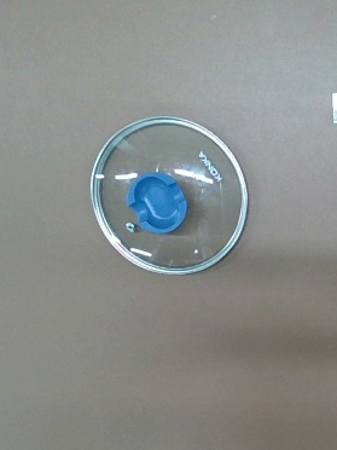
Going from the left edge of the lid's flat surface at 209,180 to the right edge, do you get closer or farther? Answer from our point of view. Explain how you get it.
Normal (right, down, forward): [-0.28, 0.12, -0.95]
Result: Closer.

